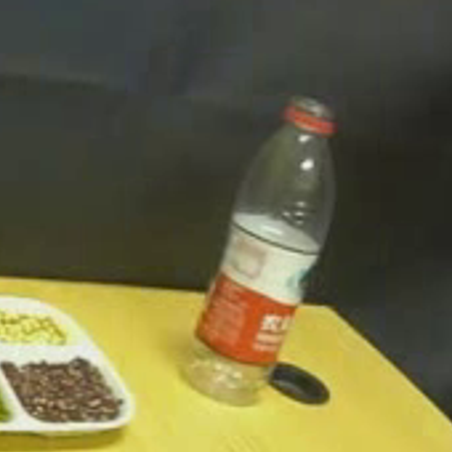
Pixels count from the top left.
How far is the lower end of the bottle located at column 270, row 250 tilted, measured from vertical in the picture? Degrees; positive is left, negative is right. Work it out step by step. Ends: lower column 215, row 398; upper column 311, row 99
Result: 18
